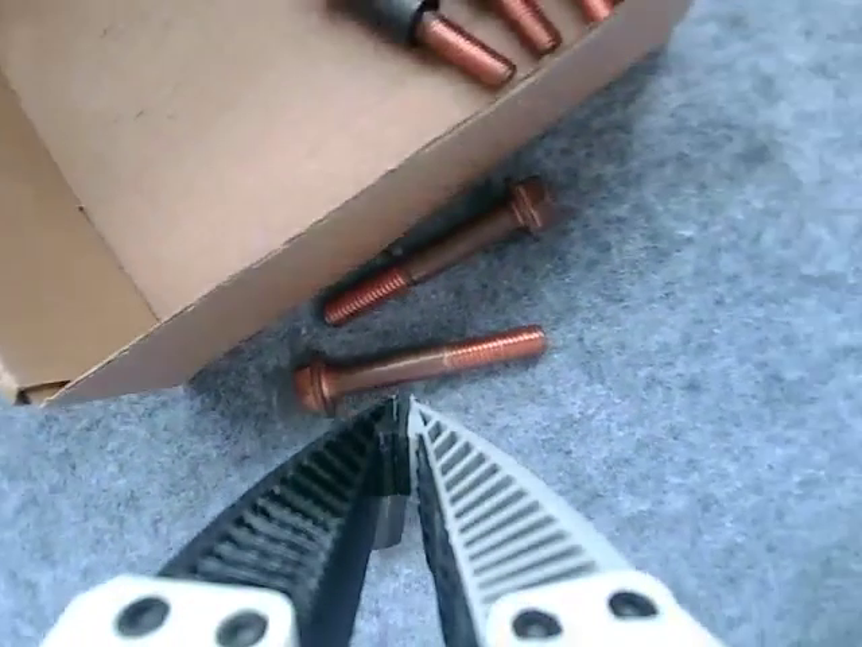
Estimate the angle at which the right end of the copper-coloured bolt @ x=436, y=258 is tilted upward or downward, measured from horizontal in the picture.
29 degrees up.
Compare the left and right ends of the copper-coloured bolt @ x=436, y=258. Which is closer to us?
Right.
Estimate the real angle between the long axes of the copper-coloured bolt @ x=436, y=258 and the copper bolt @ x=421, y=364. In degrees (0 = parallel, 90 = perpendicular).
15 degrees.
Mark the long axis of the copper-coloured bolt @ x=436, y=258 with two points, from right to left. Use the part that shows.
x=550, y=195 and x=324, y=318
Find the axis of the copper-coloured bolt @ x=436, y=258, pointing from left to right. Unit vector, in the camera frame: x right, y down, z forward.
x=0.87, y=-0.45, z=-0.20
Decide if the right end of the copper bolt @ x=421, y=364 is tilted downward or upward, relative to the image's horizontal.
Up.
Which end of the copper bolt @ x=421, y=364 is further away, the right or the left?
Left.
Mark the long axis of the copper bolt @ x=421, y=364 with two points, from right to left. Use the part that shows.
x=546, y=338 and x=295, y=391
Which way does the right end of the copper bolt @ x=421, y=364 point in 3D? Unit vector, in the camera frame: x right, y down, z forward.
x=0.97, y=-0.22, z=-0.13
